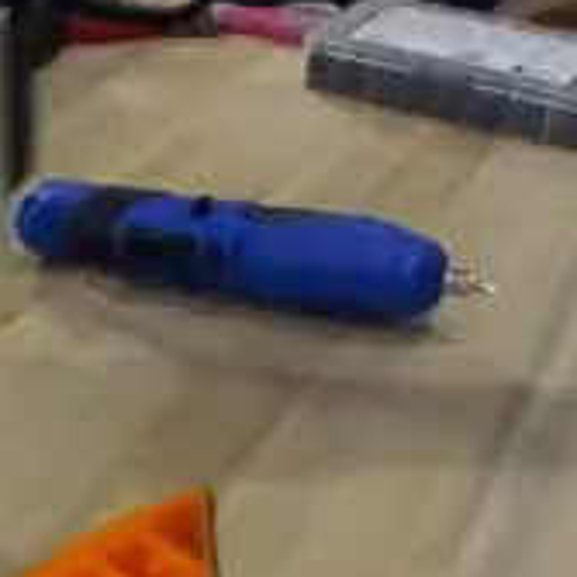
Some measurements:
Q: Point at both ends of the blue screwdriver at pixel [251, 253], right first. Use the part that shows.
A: [487, 294] and [15, 213]
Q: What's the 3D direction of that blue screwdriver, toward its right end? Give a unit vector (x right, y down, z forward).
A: [0.97, 0.17, -0.15]
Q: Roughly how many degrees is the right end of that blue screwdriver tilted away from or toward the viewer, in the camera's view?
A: 11 degrees toward the viewer
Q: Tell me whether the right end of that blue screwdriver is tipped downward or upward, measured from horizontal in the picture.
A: downward
